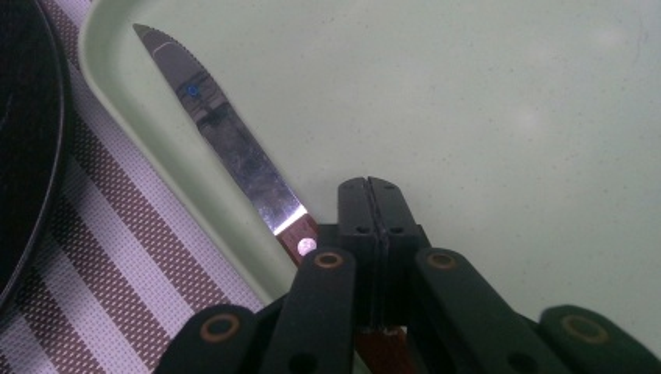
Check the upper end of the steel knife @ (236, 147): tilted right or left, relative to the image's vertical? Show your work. Ends: upper (146, 18); lower (311, 253)
Result: left
